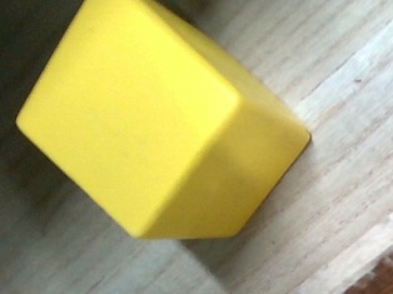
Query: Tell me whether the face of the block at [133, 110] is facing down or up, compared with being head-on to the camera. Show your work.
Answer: Normal (right, down, forward): [-0.53, -0.11, -0.84]
Result: Up.
